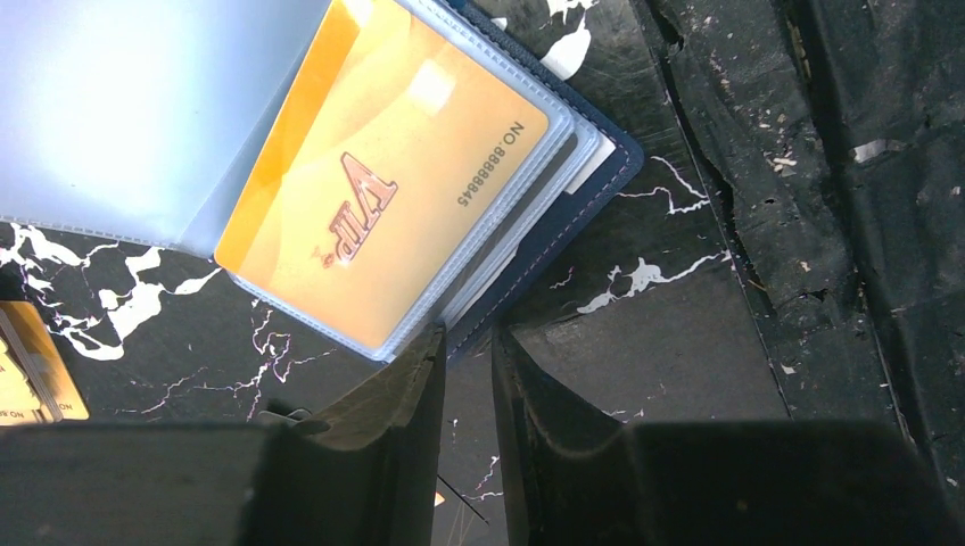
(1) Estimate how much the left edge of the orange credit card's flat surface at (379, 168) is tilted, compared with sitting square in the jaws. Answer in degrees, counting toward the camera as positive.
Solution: -4
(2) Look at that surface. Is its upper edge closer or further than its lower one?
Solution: Closer
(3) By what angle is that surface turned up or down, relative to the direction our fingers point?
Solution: 21° up
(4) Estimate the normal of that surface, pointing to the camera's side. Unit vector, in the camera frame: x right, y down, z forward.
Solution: (-0.06, 0.48, -0.87)
